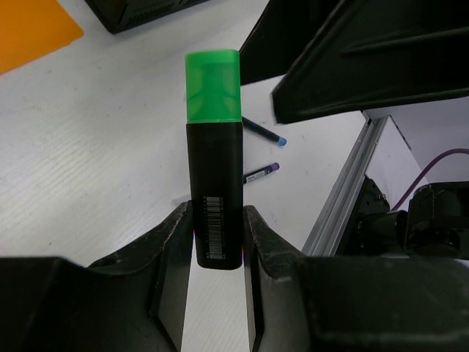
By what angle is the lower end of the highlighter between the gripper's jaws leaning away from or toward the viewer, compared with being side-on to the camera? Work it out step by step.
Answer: Ends: lower x=217, y=270; upper x=213, y=50
Axis, upper to lower (right, down, forward): x=0.00, y=0.99, z=0.16
Result: 7° away from the viewer
